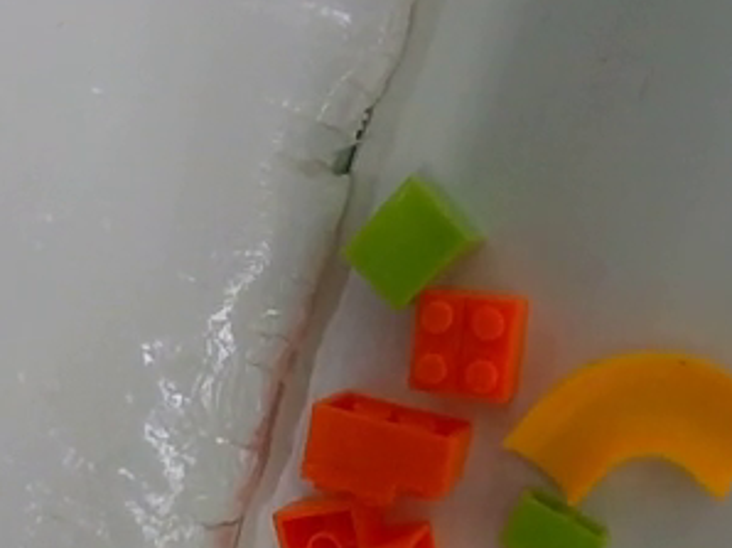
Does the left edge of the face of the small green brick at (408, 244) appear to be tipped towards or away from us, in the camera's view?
away

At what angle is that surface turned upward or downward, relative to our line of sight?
3 degrees down

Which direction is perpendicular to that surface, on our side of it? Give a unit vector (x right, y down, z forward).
x=-0.27, y=0.08, z=-0.96

